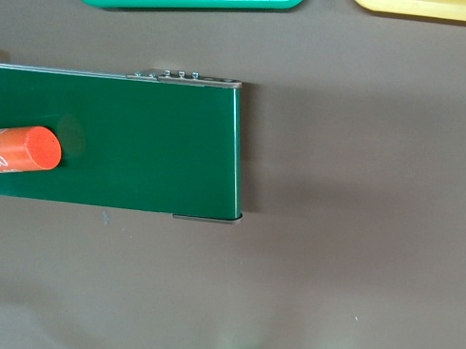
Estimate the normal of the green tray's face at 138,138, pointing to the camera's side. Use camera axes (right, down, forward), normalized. (-0.24, 0.34, -0.91)
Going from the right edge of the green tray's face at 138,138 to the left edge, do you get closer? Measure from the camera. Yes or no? No.
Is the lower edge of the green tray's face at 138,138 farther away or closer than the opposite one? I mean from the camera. Farther away.
